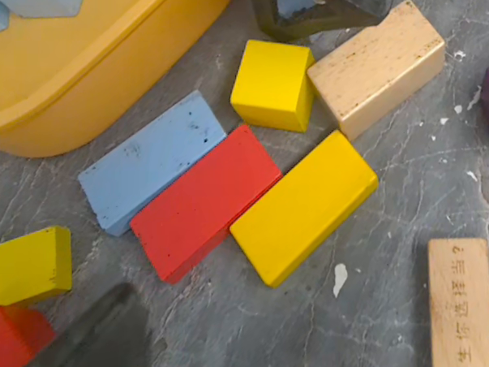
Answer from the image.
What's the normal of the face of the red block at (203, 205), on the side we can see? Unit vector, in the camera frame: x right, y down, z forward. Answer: (-0.26, -0.22, -0.94)
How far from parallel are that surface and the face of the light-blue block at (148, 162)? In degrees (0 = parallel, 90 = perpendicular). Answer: 1°
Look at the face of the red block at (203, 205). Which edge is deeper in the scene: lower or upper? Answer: the upper edge
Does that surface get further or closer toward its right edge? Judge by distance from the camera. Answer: closer
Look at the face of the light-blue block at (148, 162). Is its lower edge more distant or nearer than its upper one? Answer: nearer
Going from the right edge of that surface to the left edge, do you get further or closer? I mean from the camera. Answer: further
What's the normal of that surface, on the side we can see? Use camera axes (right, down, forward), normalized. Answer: (-0.25, -0.23, -0.94)
